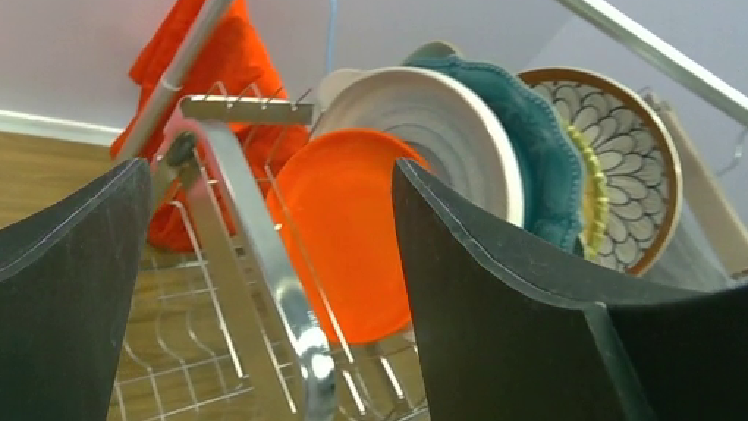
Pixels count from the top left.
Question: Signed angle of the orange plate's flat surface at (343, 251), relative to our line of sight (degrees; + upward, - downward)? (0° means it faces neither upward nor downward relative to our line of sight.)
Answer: 9

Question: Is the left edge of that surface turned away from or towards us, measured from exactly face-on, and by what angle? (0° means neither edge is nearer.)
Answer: 24° away

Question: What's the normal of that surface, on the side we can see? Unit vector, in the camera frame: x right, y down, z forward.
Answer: (-0.36, -0.21, -0.91)

